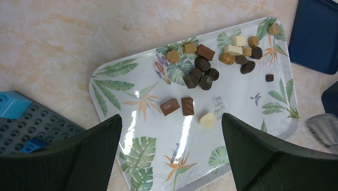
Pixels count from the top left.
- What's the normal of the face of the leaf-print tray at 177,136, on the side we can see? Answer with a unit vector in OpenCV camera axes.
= [0.28, 0.08, -0.96]
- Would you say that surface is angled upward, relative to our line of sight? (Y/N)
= N
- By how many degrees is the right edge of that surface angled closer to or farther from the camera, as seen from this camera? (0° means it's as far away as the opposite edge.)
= 20° farther
